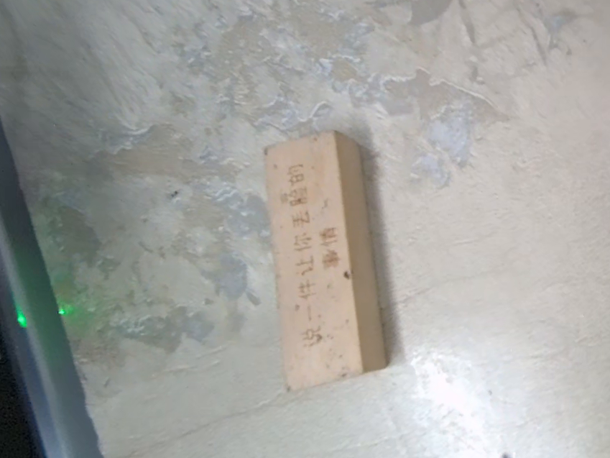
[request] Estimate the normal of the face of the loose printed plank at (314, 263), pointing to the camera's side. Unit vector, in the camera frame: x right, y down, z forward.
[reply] [-0.58, -0.16, -0.80]
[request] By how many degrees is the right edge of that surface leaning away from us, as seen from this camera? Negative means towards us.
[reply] -35
